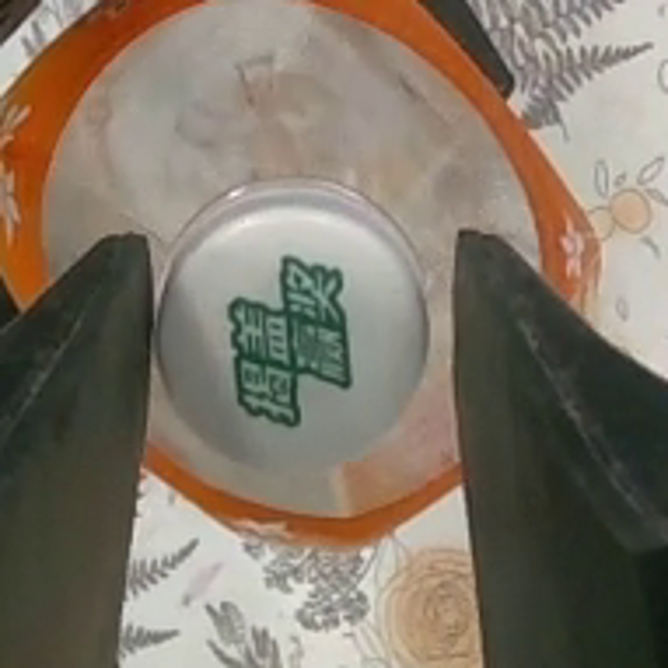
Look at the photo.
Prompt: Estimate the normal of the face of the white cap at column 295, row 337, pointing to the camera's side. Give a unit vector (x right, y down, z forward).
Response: (-0.02, 0.38, -0.93)

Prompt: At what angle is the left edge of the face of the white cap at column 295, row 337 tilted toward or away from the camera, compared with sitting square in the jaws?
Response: away by 1°

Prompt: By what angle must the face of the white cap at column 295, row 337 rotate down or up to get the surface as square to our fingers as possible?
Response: turn it down by 38°

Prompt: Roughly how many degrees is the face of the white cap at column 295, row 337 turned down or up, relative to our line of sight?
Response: down by 22°

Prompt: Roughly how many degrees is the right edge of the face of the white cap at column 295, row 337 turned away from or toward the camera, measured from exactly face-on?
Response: toward by 3°

